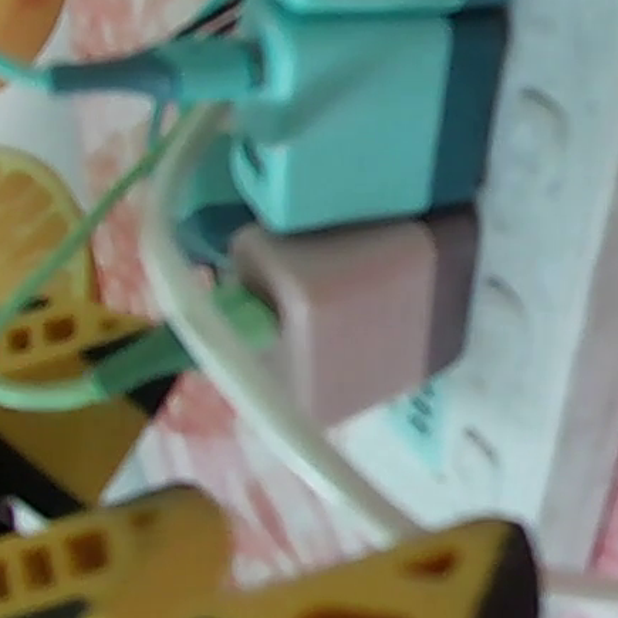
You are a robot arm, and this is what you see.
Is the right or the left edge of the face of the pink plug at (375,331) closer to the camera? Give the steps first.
Normal (right, down, forward): (0.56, 0.47, -0.68)
Result: Left
